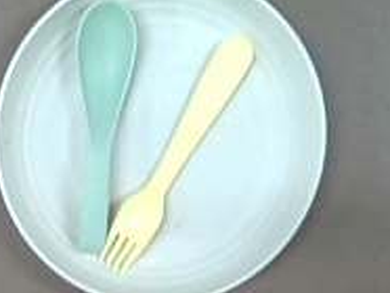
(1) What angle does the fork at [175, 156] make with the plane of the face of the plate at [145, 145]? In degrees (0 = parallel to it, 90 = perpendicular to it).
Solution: 1°.
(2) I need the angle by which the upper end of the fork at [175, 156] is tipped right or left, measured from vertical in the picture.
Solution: Right by 31°.
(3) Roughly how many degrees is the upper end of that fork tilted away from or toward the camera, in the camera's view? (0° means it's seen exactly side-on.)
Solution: Away by 6°.
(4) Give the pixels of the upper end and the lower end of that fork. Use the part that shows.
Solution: [246, 36] and [109, 267]
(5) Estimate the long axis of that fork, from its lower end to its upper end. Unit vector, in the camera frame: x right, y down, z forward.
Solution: [0.51, -0.85, 0.12]
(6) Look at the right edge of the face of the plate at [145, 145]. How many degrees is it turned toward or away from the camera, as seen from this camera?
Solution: Away by 4°.
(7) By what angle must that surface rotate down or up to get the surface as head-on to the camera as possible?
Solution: Turn it down by 3°.
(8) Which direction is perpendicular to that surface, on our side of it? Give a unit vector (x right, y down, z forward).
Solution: [0.12, -0.05, -0.99]
